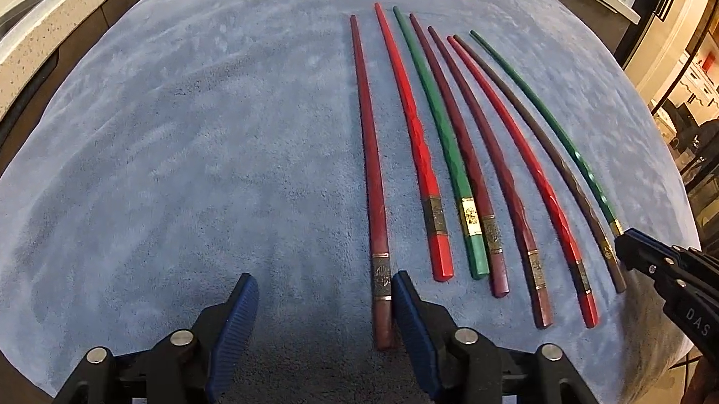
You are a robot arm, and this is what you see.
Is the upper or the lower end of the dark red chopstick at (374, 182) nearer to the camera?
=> Lower.
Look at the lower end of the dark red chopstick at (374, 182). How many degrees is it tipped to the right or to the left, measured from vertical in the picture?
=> Right by 5 degrees.
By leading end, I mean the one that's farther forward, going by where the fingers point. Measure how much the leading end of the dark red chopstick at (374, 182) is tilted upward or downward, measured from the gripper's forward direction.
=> Up by 46 degrees.
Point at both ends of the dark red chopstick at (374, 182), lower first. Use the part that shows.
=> (383, 350) and (353, 16)
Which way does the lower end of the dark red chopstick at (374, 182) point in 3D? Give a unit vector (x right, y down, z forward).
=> (0.05, 0.88, -0.46)
